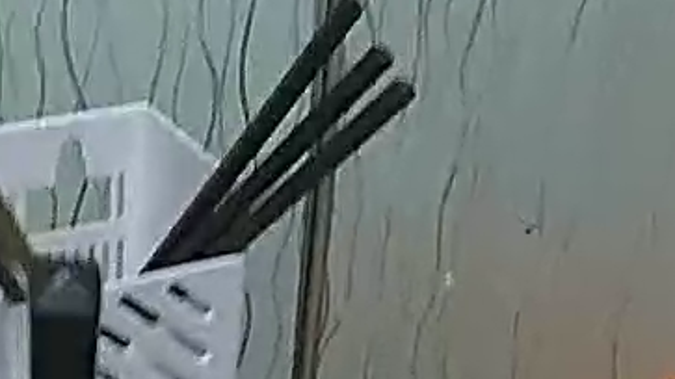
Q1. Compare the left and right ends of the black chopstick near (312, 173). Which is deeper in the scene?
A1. The left end

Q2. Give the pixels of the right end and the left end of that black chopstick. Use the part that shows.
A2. (410, 84) and (213, 261)

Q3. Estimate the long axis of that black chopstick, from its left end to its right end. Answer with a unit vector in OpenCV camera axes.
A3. x=0.67, y=-0.58, z=-0.46

